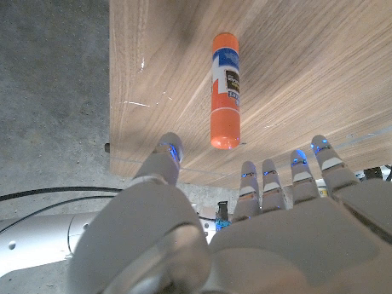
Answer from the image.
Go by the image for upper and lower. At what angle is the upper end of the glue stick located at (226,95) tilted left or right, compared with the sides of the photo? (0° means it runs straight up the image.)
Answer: Right by 1 deg
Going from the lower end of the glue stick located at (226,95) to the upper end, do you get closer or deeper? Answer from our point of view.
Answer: Deeper
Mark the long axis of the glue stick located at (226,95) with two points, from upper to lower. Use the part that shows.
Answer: (227,33) and (224,148)
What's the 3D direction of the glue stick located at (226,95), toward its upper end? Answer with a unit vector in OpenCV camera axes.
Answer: x=0.07, y=-0.94, z=0.33
